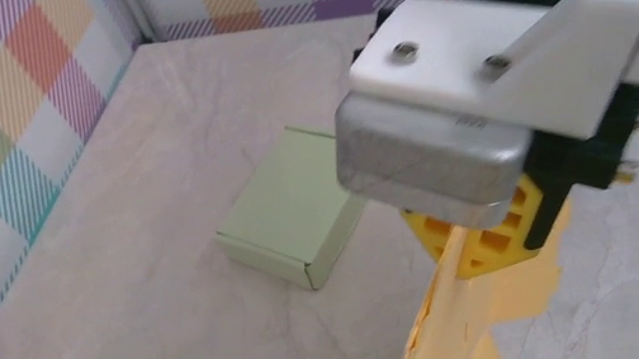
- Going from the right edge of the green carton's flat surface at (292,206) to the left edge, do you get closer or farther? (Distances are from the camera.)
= Farther.
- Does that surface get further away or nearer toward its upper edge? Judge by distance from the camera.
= Further away.
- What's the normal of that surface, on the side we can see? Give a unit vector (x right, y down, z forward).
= (-0.20, -0.63, -0.75)
